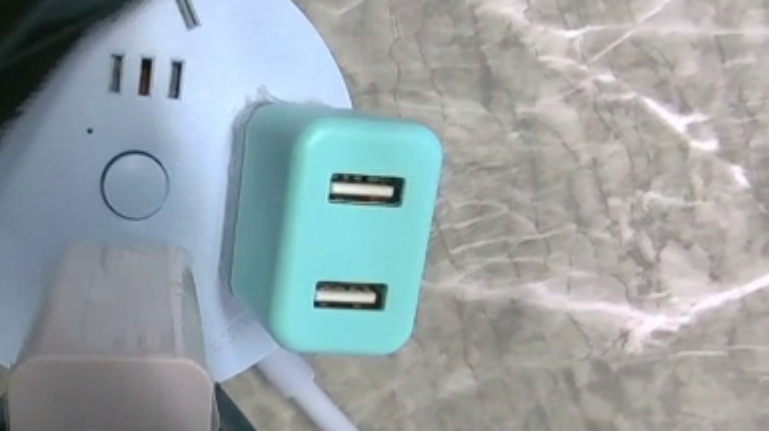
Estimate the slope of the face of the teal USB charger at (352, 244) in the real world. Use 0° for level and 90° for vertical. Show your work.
Normal (right, down, forward): (0.39, 0.21, -0.89)
Up: (0.35, 0.19, -0.92)
Result: 3°
